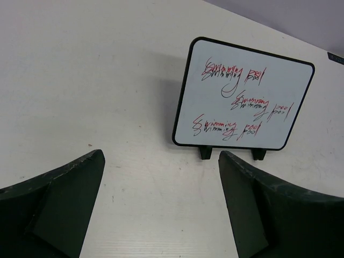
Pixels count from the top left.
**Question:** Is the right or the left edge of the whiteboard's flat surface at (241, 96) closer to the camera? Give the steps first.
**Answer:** Normal (right, down, forward): x=0.29, y=0.36, z=-0.88
Result: left

